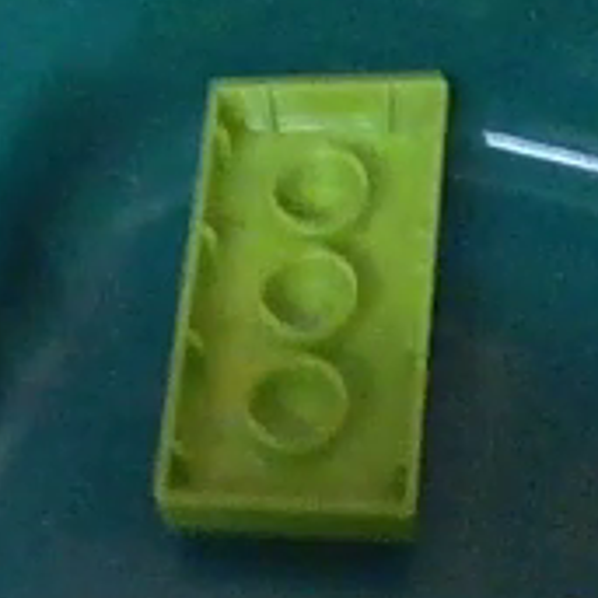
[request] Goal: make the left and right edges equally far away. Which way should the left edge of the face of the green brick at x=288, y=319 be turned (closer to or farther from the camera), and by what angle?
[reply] turn it 7 degrees closer to the camera
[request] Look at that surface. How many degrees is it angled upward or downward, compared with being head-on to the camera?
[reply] 29 degrees up
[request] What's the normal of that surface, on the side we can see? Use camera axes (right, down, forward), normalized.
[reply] [-0.10, -0.49, -0.86]
